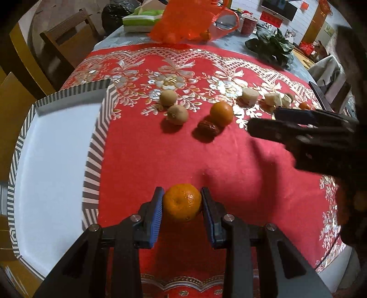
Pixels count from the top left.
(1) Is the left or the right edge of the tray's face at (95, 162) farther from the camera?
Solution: the right edge
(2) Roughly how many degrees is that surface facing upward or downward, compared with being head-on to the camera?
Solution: 2° downward
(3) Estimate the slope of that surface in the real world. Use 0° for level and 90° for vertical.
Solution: 88°
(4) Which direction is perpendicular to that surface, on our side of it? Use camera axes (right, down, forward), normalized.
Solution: [0.99, 0.01, 0.10]
